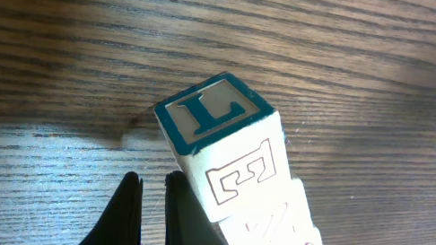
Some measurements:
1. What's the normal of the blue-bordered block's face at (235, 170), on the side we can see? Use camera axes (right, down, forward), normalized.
[0.43, 0.48, -0.77]
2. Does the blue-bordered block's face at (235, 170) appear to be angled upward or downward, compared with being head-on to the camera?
down
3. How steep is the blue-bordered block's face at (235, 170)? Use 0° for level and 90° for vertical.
2°
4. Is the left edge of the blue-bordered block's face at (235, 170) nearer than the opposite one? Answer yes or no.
yes
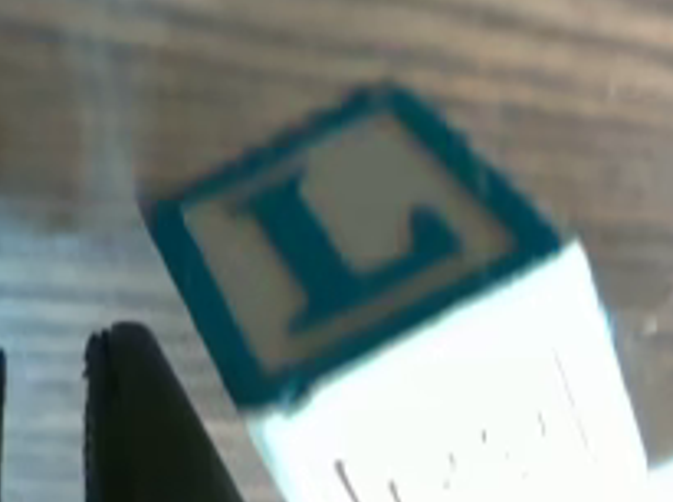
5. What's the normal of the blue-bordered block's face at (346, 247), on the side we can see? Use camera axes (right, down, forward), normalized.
[-0.28, -0.71, -0.64]
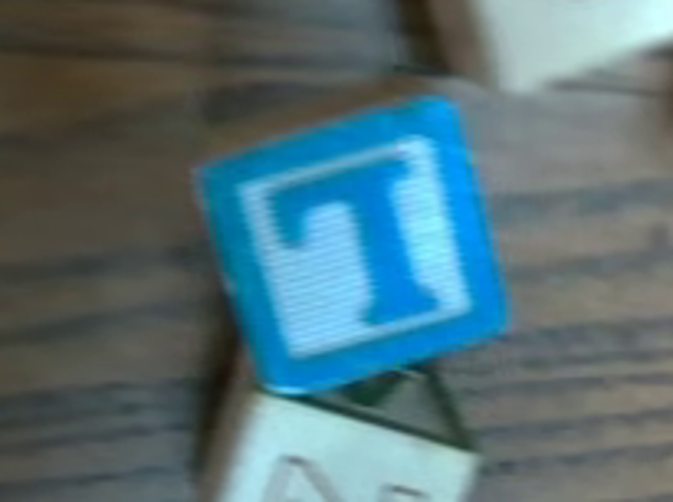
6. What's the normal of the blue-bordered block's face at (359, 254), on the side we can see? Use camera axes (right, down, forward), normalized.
[0.08, 0.23, -0.97]
